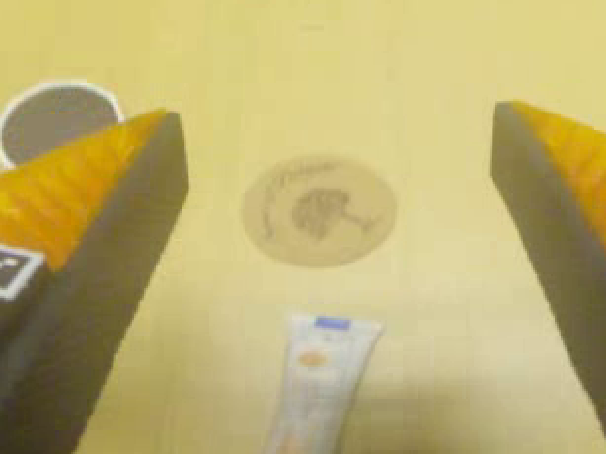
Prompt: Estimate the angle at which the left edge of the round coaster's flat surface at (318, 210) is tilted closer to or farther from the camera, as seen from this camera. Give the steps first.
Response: Normal (right, down, forward): x=-0.13, y=-0.35, z=-0.93
Result: 7 degrees farther from the camera

